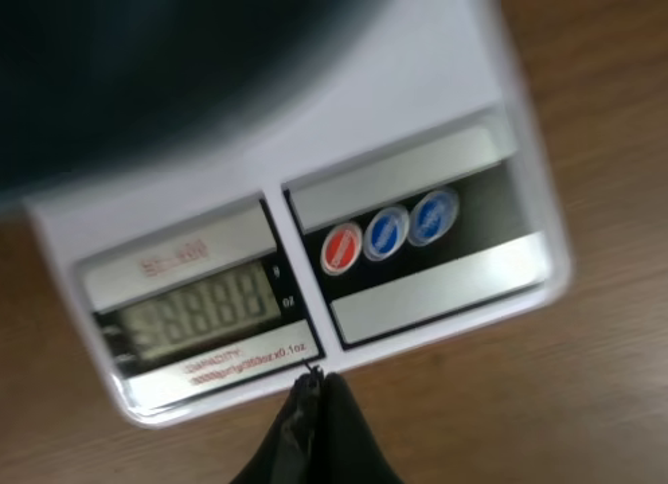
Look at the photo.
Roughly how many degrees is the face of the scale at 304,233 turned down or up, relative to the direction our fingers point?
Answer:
up by 17 degrees
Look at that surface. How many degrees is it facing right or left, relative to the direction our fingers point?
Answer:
left by 4 degrees
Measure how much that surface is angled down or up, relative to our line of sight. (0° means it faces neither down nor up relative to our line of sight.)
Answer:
down by 8 degrees
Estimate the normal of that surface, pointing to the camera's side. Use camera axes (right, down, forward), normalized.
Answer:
x=-0.06, y=0.15, z=-0.99
